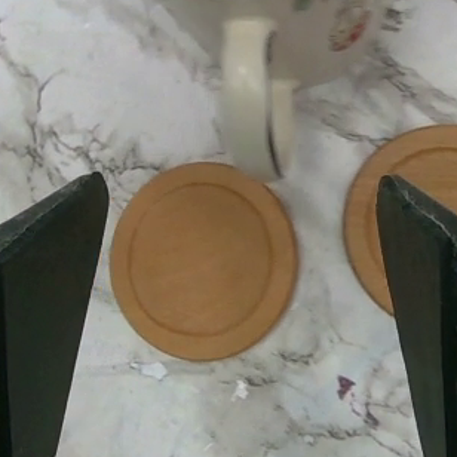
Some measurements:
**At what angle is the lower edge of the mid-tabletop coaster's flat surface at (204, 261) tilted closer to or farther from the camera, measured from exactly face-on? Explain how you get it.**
Normal (right, down, forward): x=-0.26, y=-0.06, z=-0.96
Result: 0 deg

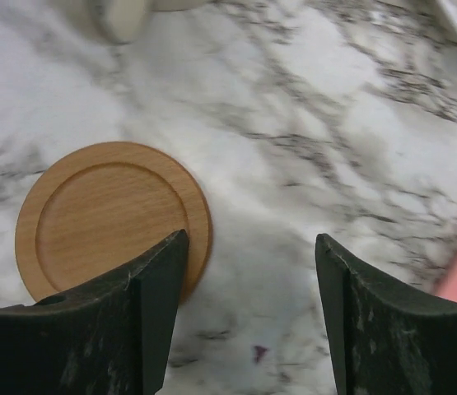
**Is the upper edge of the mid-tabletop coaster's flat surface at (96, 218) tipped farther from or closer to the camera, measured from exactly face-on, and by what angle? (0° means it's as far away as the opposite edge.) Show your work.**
Normal (right, down, forward): x=-0.03, y=-0.12, z=-0.99
Result: 4 deg farther

